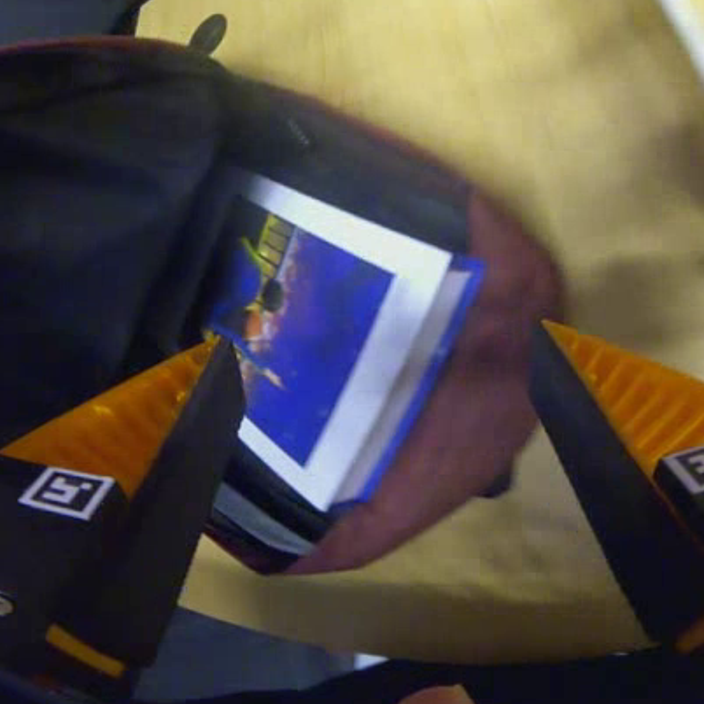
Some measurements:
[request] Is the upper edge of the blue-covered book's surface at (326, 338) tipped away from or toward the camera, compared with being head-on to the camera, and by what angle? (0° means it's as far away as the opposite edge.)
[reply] 2° toward
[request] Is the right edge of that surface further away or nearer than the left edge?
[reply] nearer
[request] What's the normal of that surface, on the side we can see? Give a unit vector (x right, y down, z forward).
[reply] (-0.61, 0.05, -0.79)
